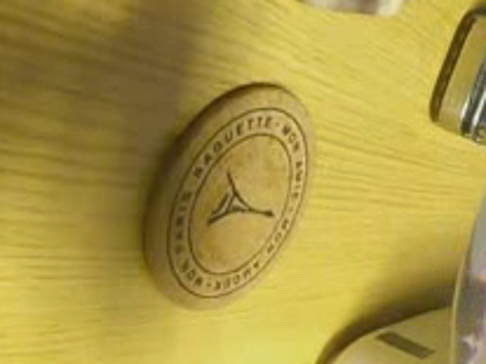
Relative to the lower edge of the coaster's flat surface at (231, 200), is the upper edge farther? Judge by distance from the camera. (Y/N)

N

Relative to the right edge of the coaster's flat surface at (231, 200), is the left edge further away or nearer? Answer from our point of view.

Nearer

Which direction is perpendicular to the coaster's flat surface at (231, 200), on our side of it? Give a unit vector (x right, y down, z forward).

[0.75, 0.33, -0.58]

